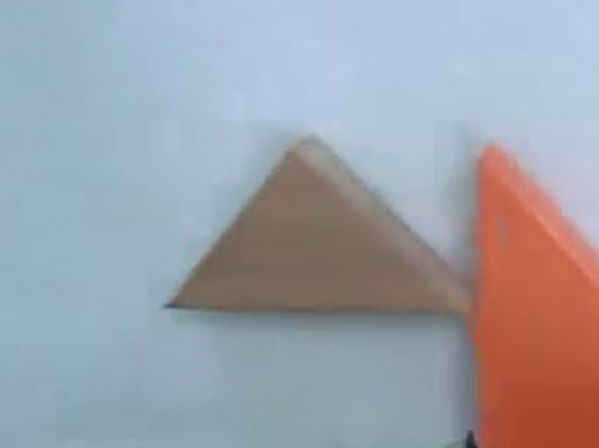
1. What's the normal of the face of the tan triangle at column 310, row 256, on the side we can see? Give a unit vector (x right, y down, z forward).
[-0.42, 0.22, -0.88]
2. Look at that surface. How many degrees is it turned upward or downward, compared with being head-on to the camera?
Down by 16 degrees
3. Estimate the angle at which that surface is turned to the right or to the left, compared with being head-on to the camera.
Left by 25 degrees
